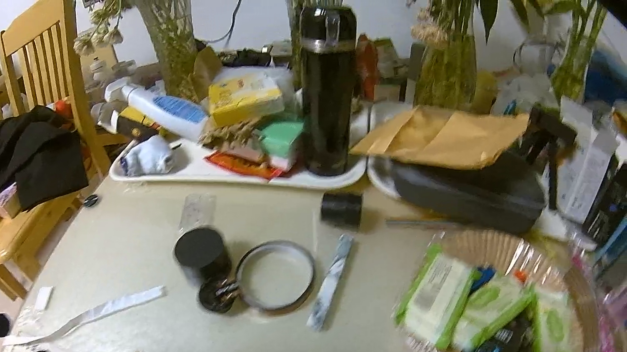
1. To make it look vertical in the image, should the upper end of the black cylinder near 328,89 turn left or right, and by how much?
turn it 2° left
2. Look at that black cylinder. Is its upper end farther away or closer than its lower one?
closer
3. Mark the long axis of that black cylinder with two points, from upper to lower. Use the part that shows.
331,6 and 324,175
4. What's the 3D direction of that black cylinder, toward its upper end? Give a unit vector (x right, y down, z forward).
(0.02, -0.75, -0.66)
